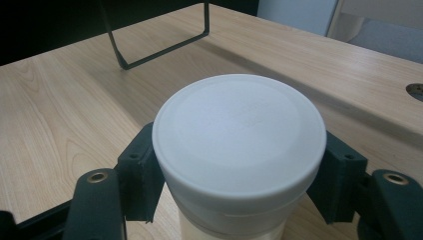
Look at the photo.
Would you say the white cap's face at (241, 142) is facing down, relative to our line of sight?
no

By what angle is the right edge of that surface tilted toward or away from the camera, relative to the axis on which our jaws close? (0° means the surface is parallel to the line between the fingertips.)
3° toward the camera

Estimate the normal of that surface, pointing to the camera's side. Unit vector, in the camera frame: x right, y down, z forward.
x=-0.05, y=-0.70, z=-0.72

